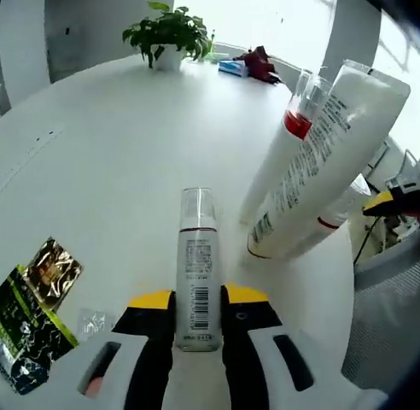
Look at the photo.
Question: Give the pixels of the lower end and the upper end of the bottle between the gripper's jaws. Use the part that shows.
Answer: (198, 350) and (197, 188)

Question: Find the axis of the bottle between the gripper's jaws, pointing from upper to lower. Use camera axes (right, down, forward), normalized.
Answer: x=0.06, y=0.81, z=-0.59

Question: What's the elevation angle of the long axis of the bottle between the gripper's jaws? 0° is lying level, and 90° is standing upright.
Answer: 0 degrees.

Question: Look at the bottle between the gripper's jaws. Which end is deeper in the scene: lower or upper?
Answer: The upper end.

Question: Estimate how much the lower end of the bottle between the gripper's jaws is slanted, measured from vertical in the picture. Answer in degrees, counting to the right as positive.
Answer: 0

